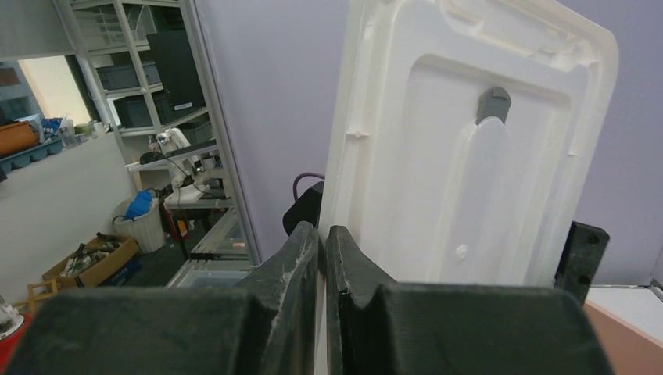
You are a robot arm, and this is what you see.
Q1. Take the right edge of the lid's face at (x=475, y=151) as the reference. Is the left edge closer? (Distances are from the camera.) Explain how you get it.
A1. Normal (right, down, forward): (0.26, 0.28, -0.92)
Result: yes

